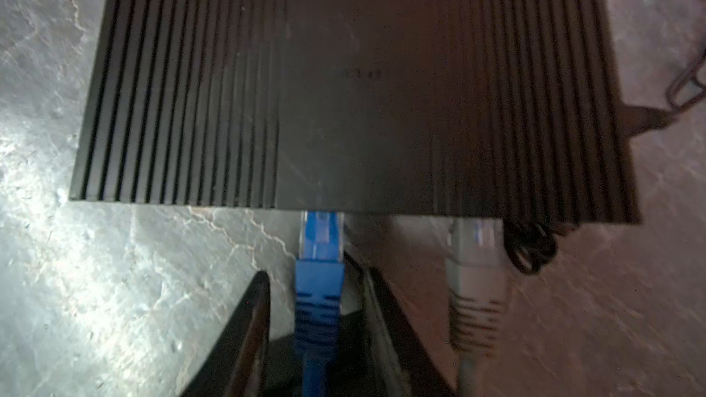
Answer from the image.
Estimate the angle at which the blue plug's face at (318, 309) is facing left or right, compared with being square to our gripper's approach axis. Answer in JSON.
{"direction": "left", "degrees": 5}
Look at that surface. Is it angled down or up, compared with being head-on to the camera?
Down.
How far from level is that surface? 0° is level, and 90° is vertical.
11°.
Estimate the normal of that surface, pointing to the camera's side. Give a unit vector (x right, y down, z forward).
x=0.07, y=0.17, z=-0.98
